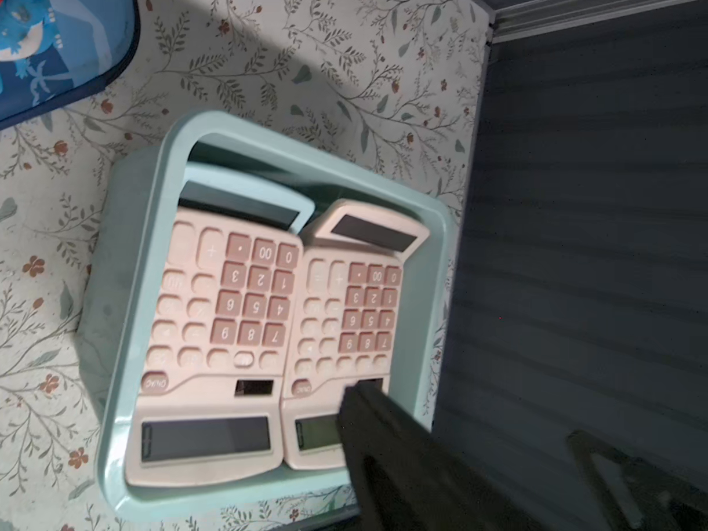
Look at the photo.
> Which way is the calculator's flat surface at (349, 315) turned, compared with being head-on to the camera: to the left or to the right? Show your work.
Normal (right, down, forward): x=0.78, y=0.18, z=-0.59
Result: To the right
